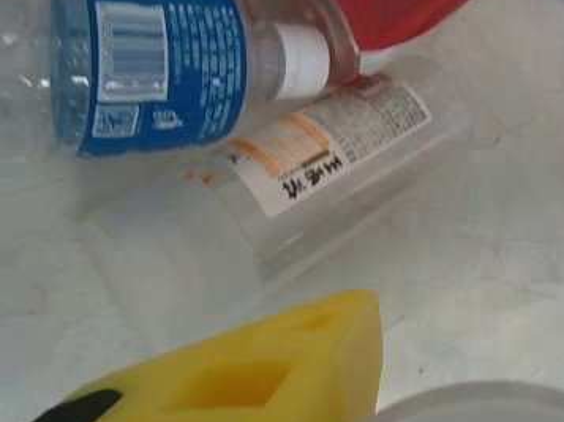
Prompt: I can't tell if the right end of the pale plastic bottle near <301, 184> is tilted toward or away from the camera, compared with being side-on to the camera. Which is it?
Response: away

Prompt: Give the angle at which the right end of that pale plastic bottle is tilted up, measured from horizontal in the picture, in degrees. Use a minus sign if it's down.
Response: 32

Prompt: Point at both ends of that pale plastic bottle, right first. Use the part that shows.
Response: <455, 89> and <116, 298>

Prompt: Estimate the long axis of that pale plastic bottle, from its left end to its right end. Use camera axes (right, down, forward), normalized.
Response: x=0.78, y=-0.50, z=0.36

